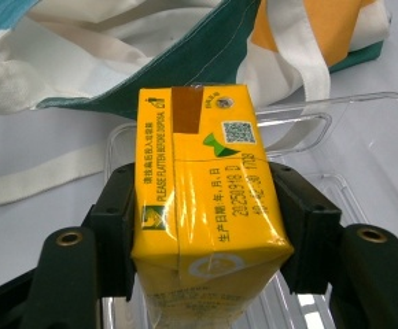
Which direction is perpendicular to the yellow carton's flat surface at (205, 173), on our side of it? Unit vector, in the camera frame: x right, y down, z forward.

(0.06, -0.58, -0.81)

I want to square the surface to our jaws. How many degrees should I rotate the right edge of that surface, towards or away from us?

turn it 1 deg away from us

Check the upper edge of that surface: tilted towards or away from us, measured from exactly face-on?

away from us

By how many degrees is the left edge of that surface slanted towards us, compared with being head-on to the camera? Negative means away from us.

5

